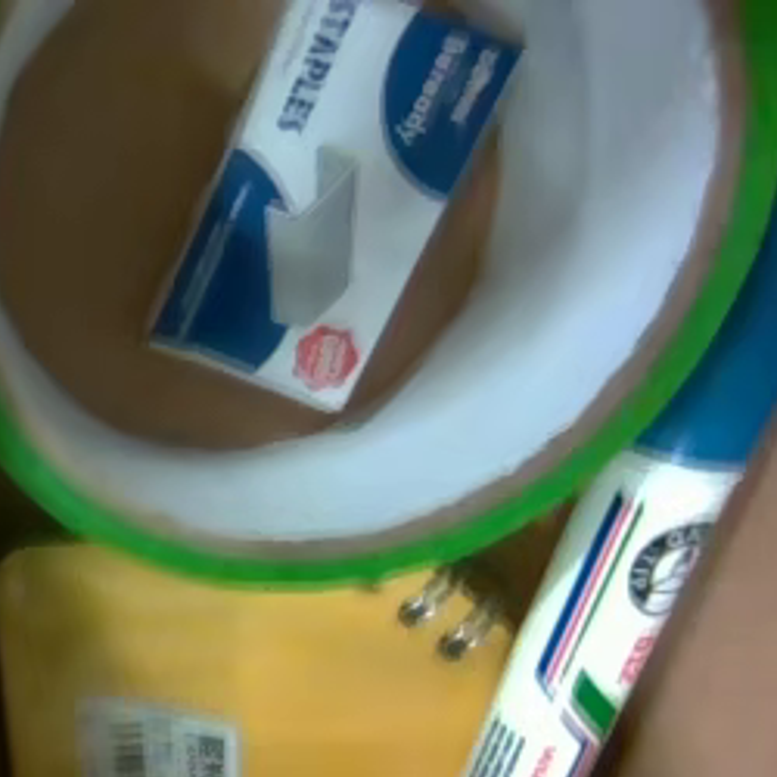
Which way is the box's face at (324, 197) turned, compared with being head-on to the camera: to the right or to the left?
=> Right
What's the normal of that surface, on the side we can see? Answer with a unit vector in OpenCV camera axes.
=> (0.25, 0.15, -0.96)
